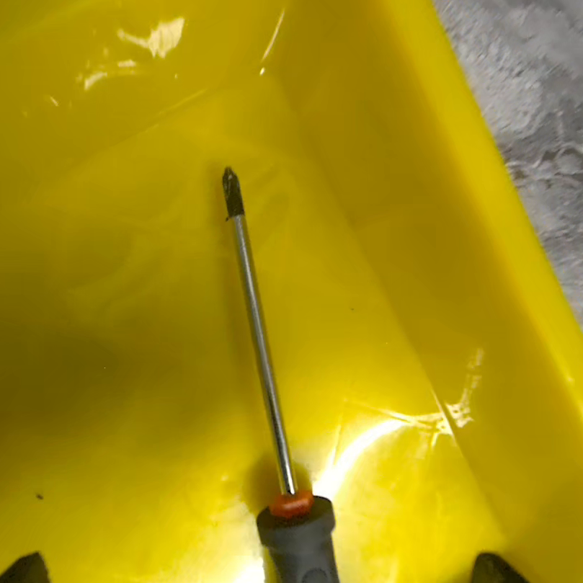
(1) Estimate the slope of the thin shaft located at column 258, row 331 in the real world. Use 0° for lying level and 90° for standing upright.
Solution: 0 degrees
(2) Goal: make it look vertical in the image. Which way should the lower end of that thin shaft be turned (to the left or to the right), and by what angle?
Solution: turn it left by 11 degrees
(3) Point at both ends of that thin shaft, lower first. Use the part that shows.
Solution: column 290, row 495 and column 227, row 168
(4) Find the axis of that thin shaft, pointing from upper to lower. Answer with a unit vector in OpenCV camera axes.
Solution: x=0.20, y=0.98, z=-0.03
